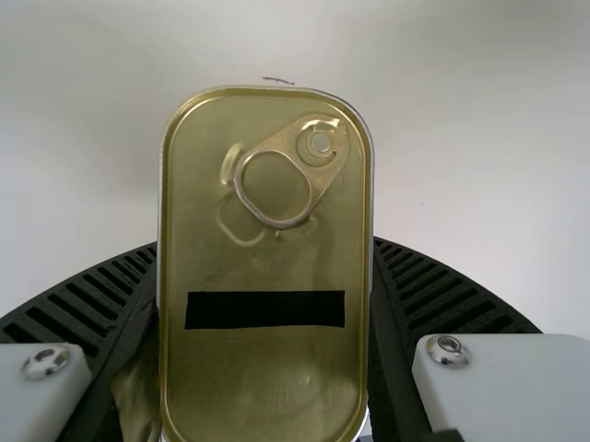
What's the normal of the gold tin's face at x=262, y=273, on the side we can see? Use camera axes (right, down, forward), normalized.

(0.09, 0.00, -1.00)

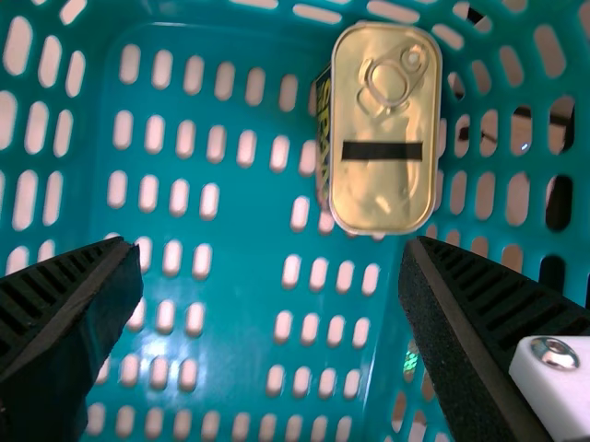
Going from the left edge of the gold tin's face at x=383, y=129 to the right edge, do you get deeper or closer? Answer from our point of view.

deeper

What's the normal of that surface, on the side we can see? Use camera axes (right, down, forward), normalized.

(0.12, 0.13, -0.98)

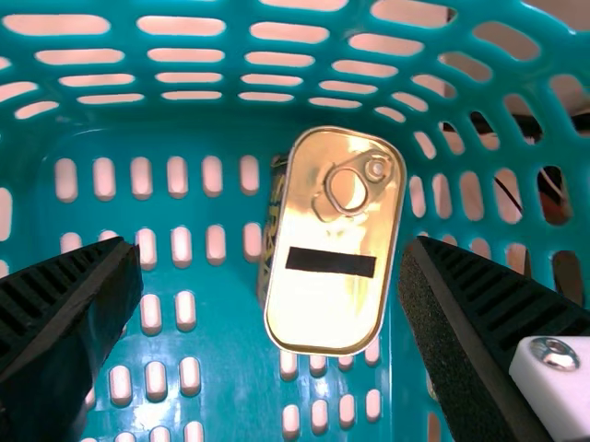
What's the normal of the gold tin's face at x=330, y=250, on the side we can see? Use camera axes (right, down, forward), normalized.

(0.21, 0.08, -0.97)

